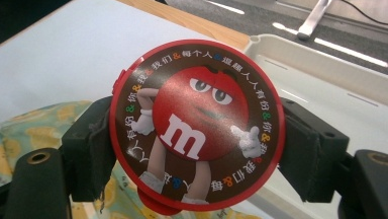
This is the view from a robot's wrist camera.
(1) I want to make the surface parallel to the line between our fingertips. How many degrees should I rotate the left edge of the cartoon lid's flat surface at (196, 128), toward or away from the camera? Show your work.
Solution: Normal (right, down, forward): x=0.09, y=-0.20, z=-0.98
Line between the fingertips: x=1.00, y=0.00, z=0.10
Result: turn it toward the camera by 1°
